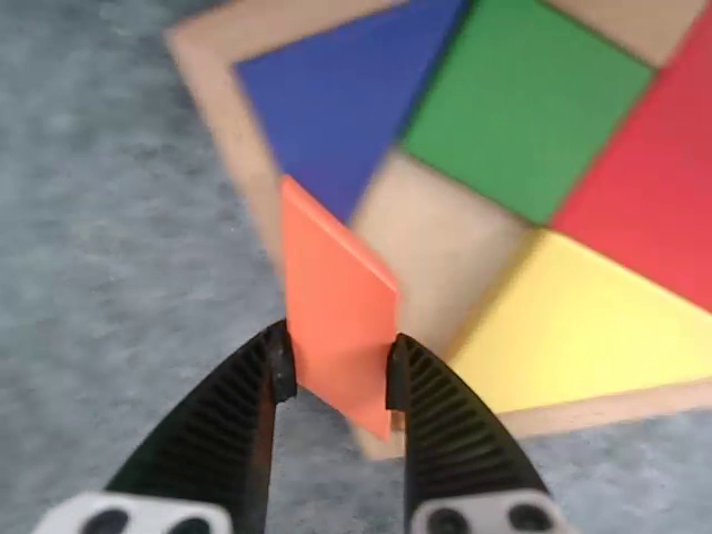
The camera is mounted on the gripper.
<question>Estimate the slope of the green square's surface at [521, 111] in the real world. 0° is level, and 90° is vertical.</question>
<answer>0 degrees</answer>
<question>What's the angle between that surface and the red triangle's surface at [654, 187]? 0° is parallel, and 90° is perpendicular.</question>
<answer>2 degrees</answer>
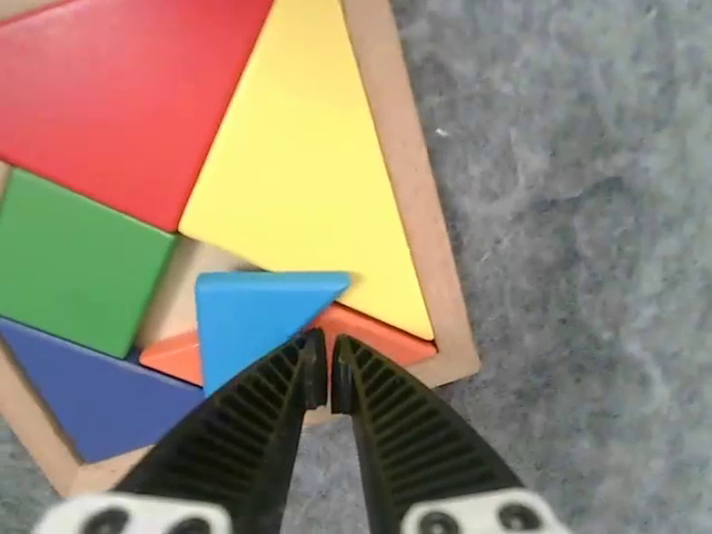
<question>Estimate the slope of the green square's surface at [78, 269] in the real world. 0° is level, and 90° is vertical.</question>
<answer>3 degrees</answer>
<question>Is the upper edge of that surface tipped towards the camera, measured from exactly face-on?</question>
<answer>yes</answer>
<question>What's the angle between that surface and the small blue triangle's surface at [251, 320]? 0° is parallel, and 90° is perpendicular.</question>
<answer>1 degree</answer>
